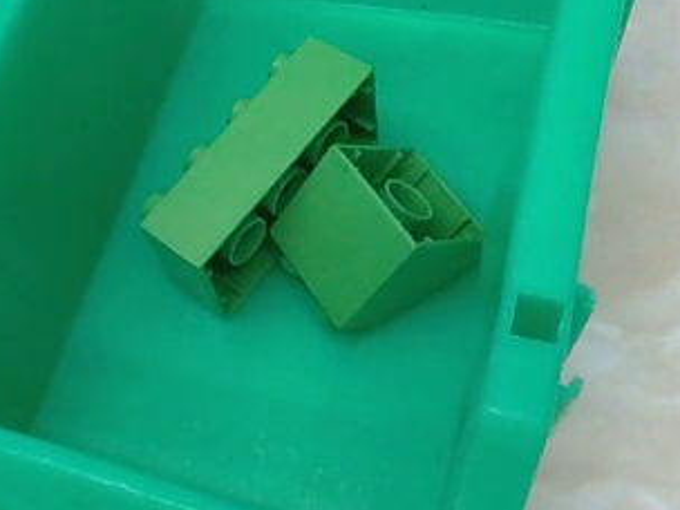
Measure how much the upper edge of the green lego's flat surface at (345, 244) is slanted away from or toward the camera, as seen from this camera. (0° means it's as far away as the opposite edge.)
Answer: Toward the camera by 5 degrees.
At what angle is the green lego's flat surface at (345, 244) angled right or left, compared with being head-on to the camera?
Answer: Left by 35 degrees.
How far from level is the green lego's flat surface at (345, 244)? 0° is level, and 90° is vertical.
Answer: 42 degrees.
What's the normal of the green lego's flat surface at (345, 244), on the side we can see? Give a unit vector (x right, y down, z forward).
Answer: x=-0.58, y=0.08, z=-0.81
